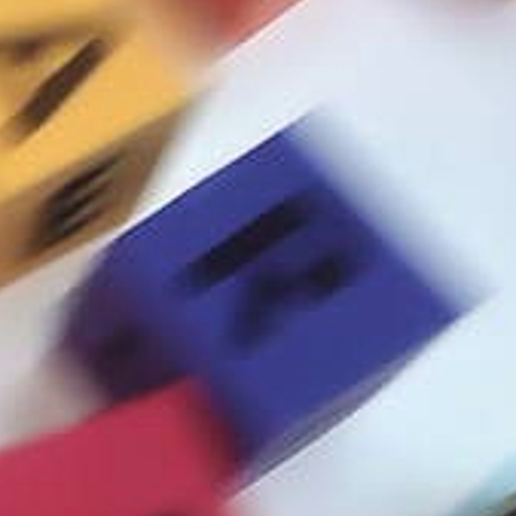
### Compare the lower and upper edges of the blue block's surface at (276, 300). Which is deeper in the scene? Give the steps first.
Normal (right, down, forward): (0.28, -0.44, -0.85)
Result: Upper.

